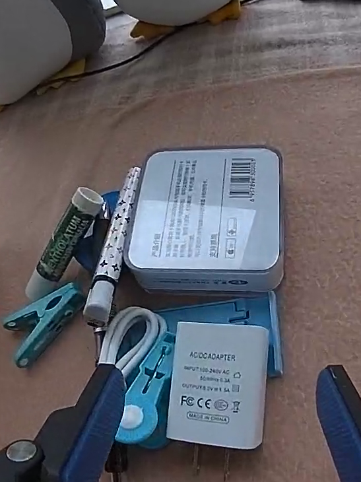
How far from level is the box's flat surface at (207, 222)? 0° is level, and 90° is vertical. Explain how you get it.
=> Normal (right, down, forward): (-0.20, -0.48, -0.85)
Up: (-0.36, -0.49, -0.79)
Result: 10 degrees
